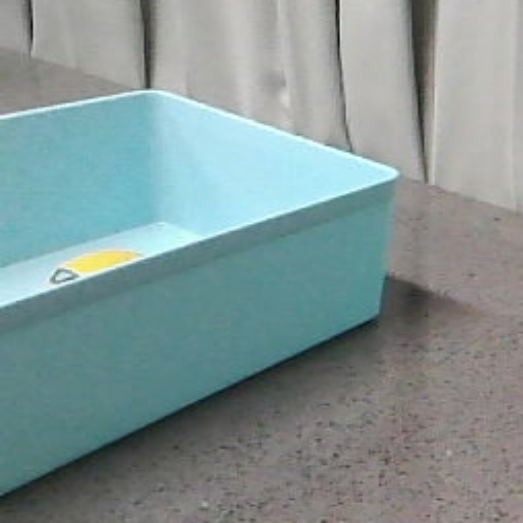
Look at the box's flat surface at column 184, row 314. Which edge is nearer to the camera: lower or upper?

the upper edge

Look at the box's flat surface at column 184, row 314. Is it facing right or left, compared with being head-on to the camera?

right

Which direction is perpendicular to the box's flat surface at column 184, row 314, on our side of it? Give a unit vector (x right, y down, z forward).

x=0.66, y=0.38, z=-0.65

